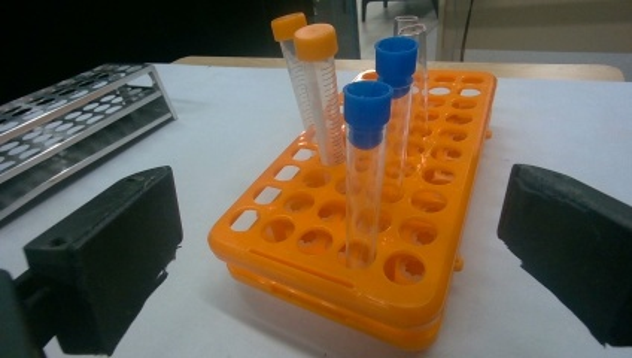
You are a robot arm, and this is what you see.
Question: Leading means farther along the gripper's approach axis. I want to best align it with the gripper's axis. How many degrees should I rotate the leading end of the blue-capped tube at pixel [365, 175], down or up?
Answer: turn it 69° up

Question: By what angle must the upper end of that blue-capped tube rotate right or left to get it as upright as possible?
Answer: turn it 5° left

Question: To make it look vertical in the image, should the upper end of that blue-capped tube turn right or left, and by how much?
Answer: turn it 2° left

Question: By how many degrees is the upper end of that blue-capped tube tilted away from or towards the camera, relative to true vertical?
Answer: 1° towards

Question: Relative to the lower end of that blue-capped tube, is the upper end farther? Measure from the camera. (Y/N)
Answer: N

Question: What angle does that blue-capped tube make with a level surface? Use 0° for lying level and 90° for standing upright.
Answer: 85°

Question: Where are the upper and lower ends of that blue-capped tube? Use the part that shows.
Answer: [368, 81] and [361, 268]

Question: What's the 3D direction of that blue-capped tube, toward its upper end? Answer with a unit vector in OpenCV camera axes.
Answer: [-0.07, -0.77, -0.63]

